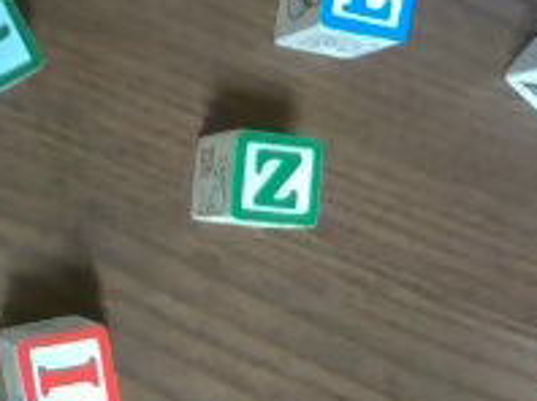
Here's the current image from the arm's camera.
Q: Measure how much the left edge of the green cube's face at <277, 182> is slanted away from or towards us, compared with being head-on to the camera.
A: 27° towards us
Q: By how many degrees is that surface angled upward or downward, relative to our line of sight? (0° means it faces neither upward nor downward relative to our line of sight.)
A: 3° upward
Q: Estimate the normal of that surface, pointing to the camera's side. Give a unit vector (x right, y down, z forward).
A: (0.45, -0.02, -0.89)
